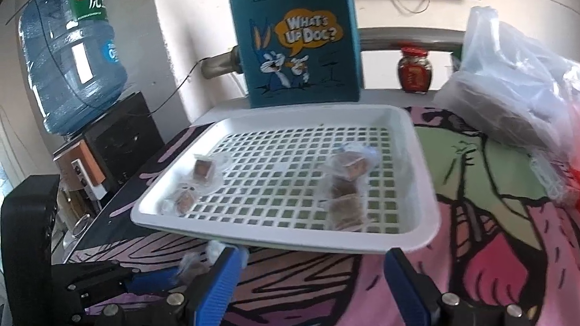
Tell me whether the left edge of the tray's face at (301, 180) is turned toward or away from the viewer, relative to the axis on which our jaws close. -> Away from the viewer.
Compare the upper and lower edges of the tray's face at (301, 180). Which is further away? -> The upper edge.
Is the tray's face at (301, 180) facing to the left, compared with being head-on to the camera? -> Yes.
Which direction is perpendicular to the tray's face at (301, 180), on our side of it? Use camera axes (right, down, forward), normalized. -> [-0.20, -0.83, -0.53]
